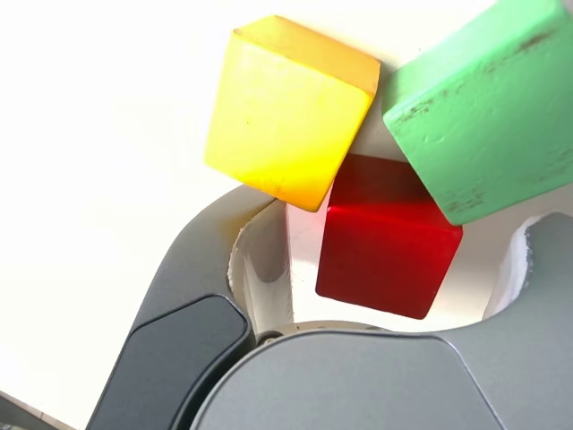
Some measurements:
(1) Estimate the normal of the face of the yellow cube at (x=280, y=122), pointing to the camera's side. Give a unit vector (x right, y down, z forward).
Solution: x=-0.25, y=0.52, z=-0.81
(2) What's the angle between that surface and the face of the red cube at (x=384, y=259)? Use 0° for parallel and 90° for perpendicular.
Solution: 3°
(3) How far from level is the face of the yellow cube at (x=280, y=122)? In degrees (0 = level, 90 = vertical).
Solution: 3°
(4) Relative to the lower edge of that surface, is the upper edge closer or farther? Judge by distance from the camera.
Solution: Closer
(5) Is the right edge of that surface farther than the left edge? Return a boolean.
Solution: False
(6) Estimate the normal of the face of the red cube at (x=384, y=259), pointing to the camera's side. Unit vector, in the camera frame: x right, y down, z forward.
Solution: x=-0.24, y=0.48, z=-0.85
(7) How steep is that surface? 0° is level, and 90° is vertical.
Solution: 6°
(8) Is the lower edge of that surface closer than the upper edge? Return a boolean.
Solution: False
